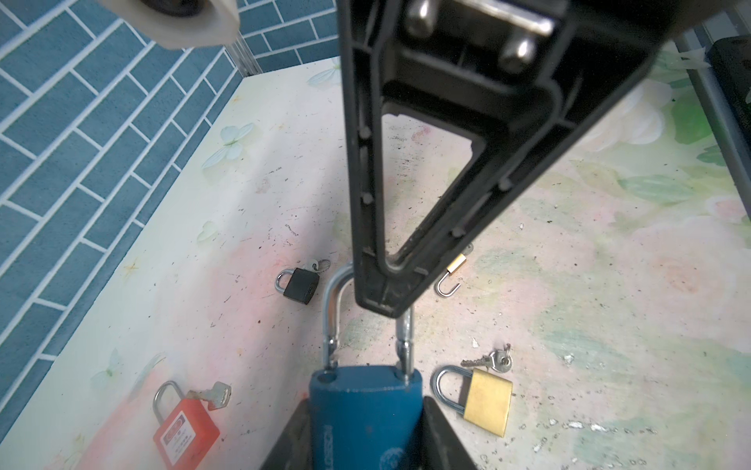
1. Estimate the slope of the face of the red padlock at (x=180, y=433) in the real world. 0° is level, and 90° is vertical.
1°
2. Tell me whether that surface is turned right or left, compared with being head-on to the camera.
Left
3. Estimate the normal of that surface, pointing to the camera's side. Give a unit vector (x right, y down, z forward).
x=-0.25, y=-0.55, z=-0.80
